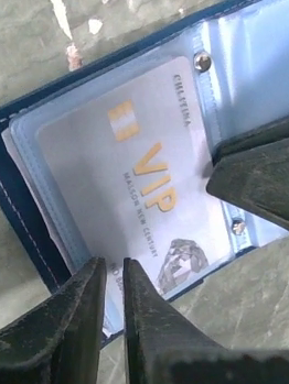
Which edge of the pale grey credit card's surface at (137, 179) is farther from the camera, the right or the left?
The right edge

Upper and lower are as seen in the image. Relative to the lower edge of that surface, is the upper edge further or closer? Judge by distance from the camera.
Closer

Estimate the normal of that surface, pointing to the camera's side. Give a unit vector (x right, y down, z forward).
x=0.50, y=0.34, z=-0.79

